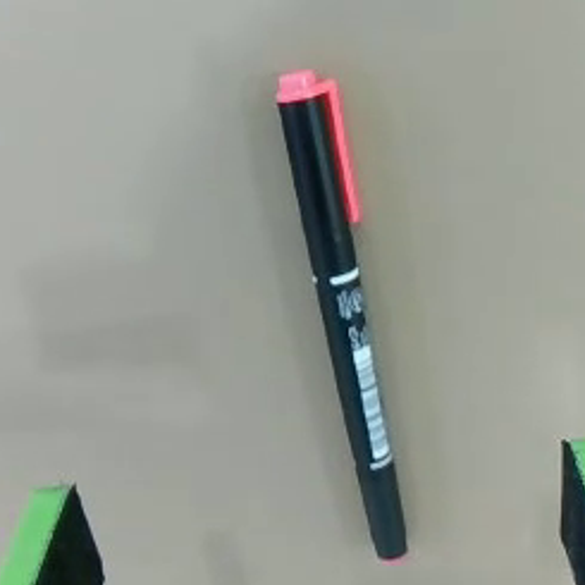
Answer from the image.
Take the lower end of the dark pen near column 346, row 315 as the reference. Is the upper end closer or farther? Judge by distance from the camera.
closer

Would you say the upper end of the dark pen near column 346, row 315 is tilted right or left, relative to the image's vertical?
left

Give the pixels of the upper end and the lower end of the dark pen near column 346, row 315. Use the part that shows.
column 304, row 70 and column 387, row 560

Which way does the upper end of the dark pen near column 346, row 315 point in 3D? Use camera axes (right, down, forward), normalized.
(-0.18, -0.92, -0.35)

